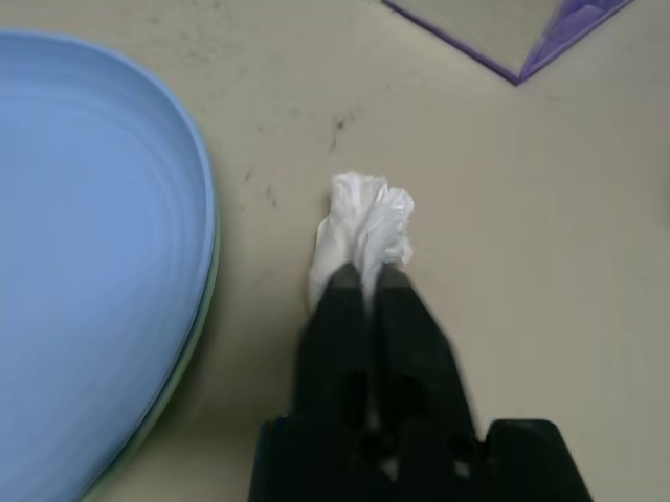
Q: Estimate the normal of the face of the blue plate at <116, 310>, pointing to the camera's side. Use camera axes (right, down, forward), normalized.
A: [0.03, -0.36, -0.93]
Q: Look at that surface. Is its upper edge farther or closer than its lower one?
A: Farther.
